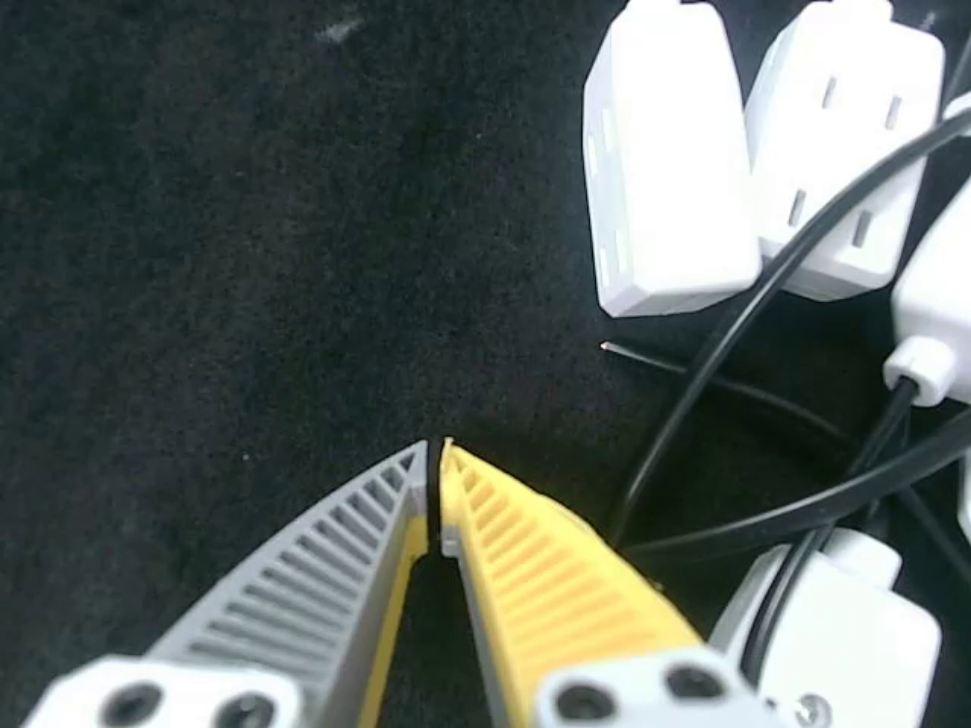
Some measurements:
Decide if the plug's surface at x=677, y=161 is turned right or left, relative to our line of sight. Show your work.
Normal (right, down, forward): (0.12, -0.06, -0.99)
Result: Right.
